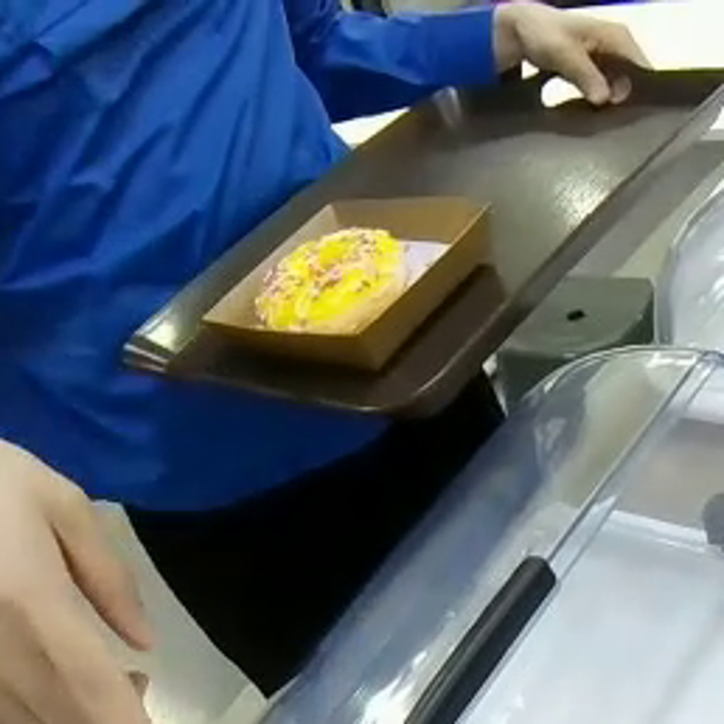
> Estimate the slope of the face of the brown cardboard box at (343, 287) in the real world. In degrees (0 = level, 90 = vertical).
3°
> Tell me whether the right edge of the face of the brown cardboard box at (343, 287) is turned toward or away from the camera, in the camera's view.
Toward
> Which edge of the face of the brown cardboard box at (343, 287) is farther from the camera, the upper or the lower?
Upper
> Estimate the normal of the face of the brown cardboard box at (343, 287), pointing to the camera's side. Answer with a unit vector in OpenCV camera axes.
x=-0.38, y=-0.76, z=-0.53
